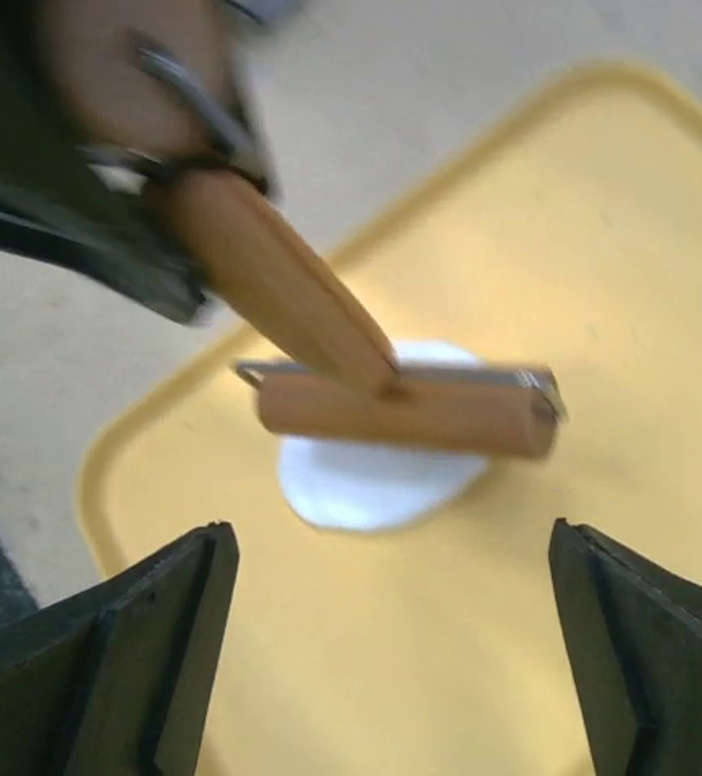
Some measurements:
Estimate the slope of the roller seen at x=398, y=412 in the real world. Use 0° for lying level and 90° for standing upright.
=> 9 degrees
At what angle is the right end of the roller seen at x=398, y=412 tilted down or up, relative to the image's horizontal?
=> down by 2 degrees
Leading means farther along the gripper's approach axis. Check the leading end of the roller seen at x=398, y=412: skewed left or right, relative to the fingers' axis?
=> left
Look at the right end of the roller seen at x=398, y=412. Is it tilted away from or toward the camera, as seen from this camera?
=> toward
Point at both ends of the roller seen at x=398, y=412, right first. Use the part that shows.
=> x=563, y=418 and x=233, y=406
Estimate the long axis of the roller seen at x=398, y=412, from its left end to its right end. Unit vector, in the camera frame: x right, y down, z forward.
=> [0.85, 0.02, -0.52]
